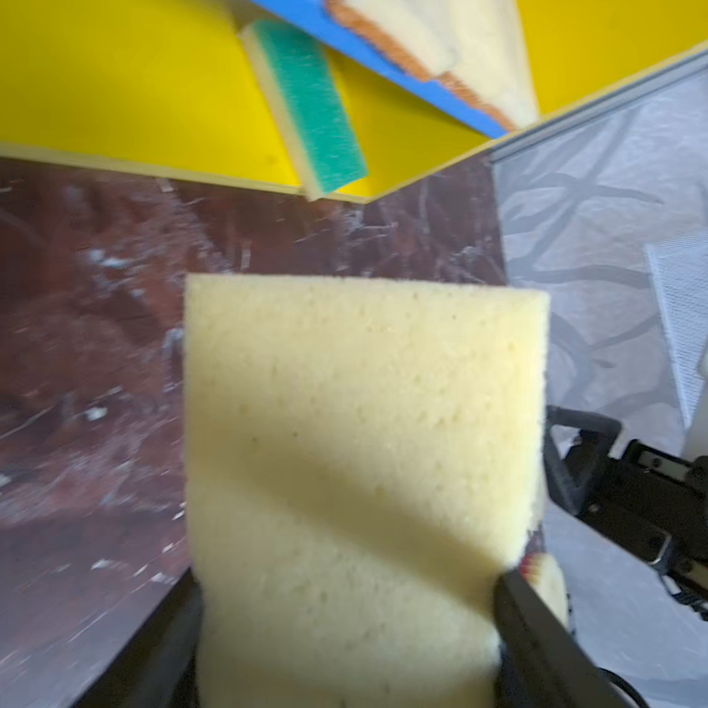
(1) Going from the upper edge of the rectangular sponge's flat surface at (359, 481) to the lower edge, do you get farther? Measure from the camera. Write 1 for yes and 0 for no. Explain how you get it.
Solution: Normal (right, down, forward): [0.06, 0.14, -0.99]
Result: 1
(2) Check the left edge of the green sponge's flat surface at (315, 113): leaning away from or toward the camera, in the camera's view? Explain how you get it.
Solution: Normal (right, down, forward): [0.76, -0.10, -0.64]
Result: toward the camera
